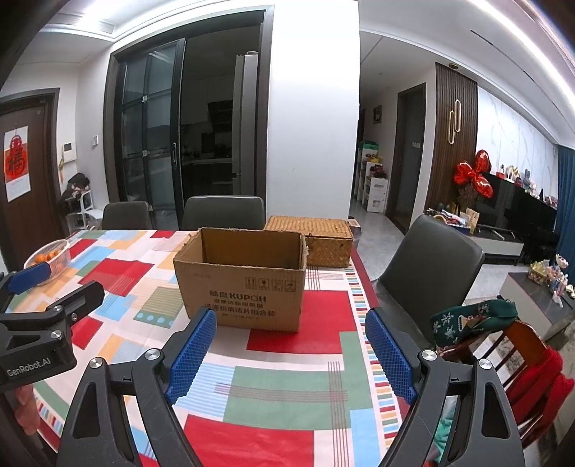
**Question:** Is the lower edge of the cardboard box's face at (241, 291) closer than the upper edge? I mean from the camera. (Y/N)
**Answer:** N

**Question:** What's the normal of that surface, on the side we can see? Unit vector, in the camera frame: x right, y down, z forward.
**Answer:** [-0.07, 0.42, -0.90]

